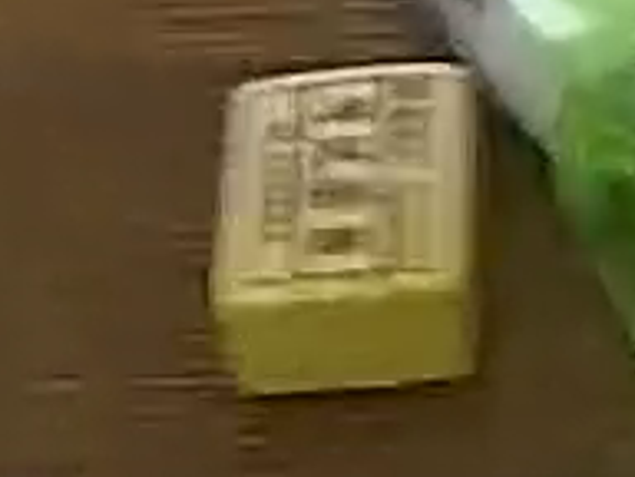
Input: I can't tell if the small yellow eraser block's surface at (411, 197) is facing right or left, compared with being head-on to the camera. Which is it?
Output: Left.
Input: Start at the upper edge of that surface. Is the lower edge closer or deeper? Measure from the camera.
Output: Closer.
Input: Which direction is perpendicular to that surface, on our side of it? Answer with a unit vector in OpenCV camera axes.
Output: x=-0.18, y=-0.74, z=-0.65
